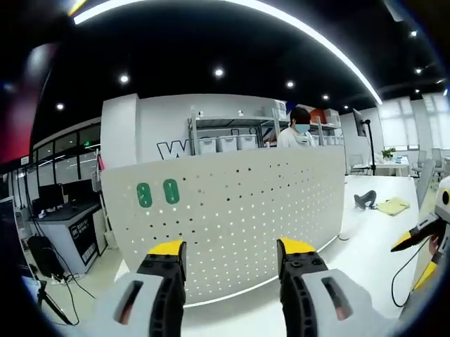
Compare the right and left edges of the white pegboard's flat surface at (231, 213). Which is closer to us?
the left edge
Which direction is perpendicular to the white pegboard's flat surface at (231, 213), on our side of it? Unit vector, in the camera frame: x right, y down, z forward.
(0.31, 0.01, -0.95)
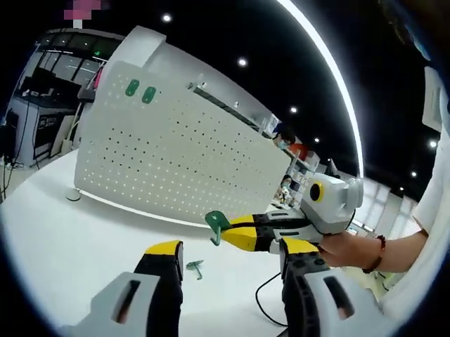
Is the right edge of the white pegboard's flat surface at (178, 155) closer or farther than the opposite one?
farther
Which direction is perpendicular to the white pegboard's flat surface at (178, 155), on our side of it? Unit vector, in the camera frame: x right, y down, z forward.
(0.45, 0.29, -0.85)
